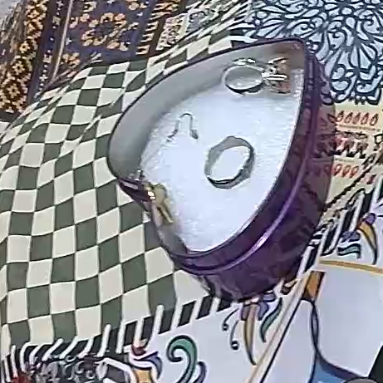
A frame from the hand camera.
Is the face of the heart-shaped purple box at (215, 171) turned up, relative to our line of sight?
Yep.
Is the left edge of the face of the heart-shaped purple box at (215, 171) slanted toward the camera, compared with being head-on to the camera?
Nope.
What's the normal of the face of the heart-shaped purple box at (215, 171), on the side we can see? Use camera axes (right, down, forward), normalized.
x=-0.53, y=-0.51, z=-0.67
